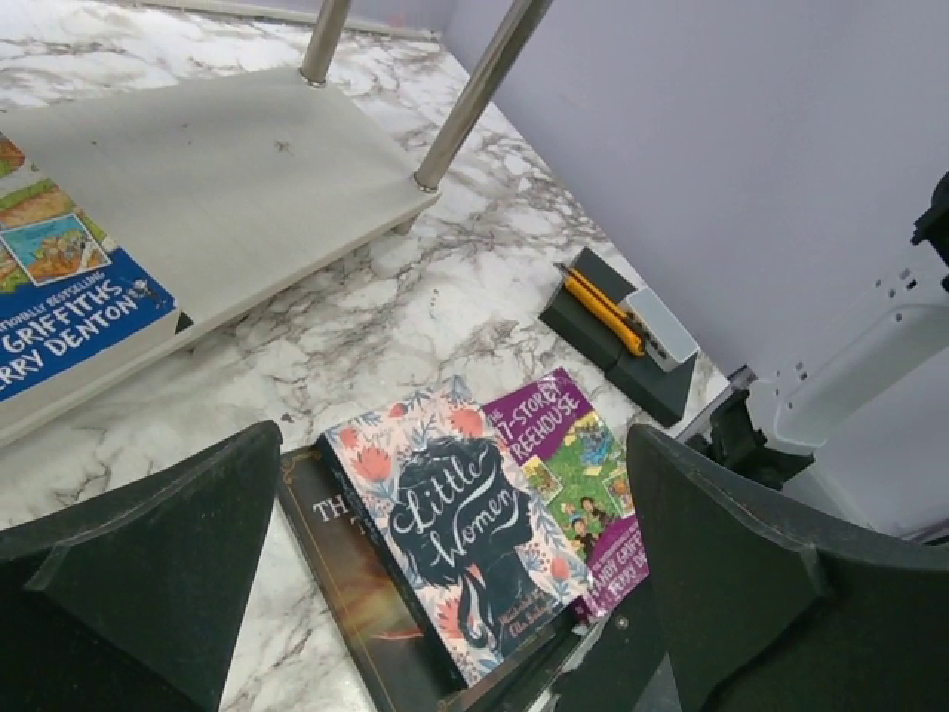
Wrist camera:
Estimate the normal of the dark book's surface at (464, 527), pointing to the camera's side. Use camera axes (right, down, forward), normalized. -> (0.40, -0.52, -0.75)
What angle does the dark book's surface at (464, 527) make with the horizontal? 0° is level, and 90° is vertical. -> 7 degrees.
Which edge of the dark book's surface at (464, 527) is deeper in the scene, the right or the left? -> Right.
